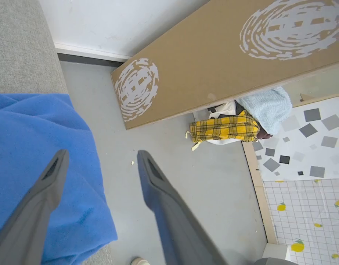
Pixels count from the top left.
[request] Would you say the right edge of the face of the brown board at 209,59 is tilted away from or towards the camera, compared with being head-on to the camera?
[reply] Towards the camera
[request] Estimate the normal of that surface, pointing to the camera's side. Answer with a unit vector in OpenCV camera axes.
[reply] [-0.48, 0.11, -0.87]
